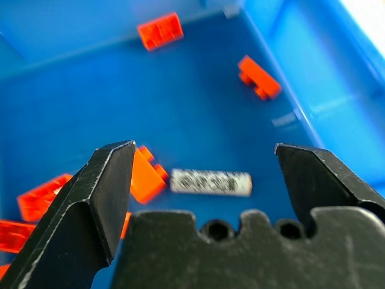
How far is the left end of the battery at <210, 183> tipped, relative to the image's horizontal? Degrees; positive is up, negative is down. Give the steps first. Ends: left <170, 180>; right <251, 185>
Result: 3
